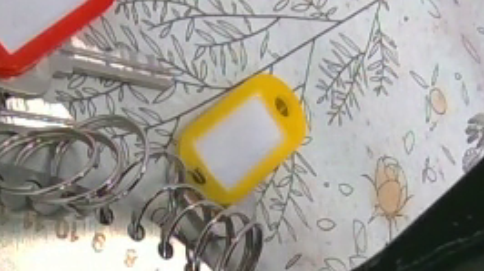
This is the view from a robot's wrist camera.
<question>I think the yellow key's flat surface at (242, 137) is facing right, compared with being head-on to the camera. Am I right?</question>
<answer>Yes</answer>
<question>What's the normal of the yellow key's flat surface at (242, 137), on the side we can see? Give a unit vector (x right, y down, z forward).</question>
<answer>(0.61, -0.40, -0.69)</answer>
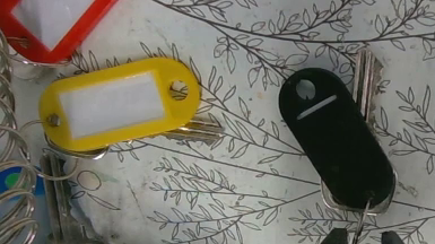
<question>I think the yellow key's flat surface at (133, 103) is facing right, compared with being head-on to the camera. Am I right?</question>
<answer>No</answer>
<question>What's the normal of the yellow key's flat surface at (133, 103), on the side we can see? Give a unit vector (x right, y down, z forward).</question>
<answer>(-0.22, 0.07, -0.97)</answer>
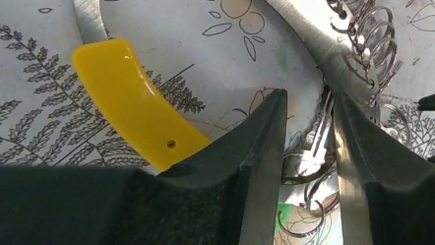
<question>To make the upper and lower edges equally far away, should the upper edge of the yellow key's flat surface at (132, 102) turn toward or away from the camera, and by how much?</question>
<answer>Turn it 5° away from the camera</answer>
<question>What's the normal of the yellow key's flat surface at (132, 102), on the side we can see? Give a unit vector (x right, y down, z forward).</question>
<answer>(0.21, 0.13, -0.97)</answer>
